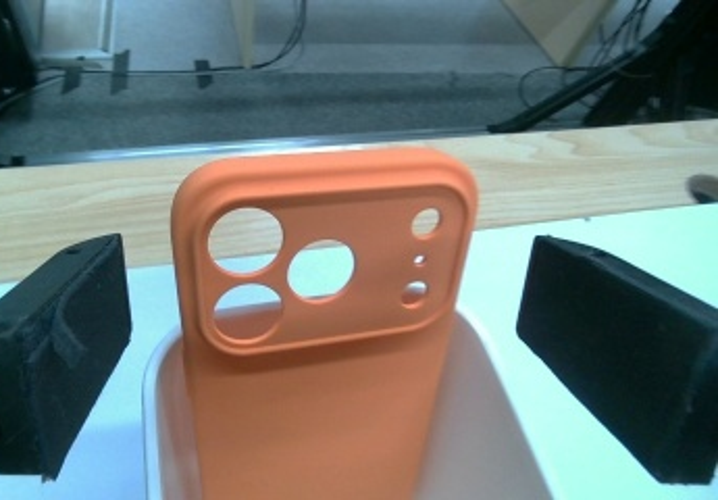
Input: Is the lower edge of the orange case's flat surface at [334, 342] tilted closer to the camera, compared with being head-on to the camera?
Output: No.
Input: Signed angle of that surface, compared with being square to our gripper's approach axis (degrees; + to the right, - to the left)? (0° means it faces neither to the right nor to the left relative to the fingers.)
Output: 12
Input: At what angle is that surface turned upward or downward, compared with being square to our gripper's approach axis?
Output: 11 deg down.
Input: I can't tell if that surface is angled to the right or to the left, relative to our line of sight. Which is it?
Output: Right.
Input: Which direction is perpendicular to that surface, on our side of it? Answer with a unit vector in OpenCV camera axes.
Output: x=0.35, y=0.48, z=-0.80
